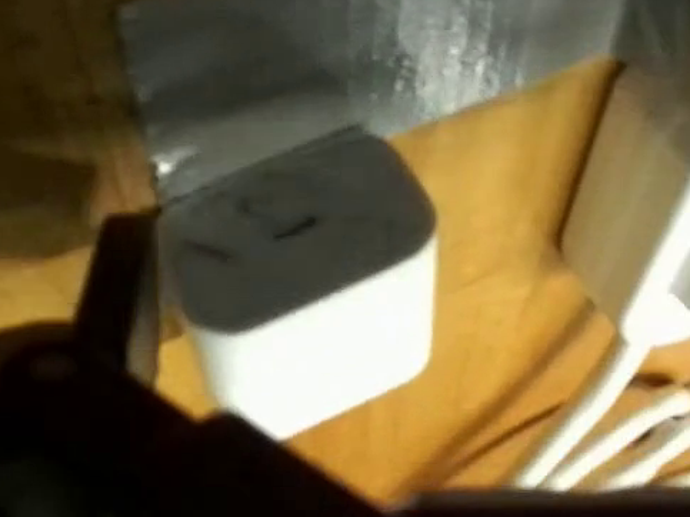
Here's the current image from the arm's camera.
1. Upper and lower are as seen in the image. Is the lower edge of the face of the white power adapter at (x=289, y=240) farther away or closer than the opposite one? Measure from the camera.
Closer.
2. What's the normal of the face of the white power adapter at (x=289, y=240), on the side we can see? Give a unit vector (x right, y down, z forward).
x=-0.06, y=-0.56, z=-0.83
